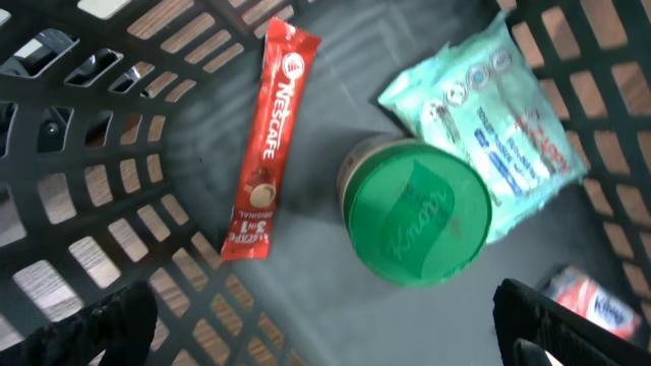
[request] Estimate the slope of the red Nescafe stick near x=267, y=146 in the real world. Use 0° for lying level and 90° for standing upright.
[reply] 1°
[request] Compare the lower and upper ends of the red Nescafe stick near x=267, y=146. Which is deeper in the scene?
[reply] The lower end
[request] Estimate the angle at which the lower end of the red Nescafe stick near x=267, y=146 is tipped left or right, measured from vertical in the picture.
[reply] Left by 13°
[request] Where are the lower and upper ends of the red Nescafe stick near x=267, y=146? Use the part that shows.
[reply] x=241, y=262 and x=296, y=23
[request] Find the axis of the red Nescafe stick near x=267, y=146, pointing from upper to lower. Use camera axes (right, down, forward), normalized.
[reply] x=-0.26, y=0.94, z=0.22
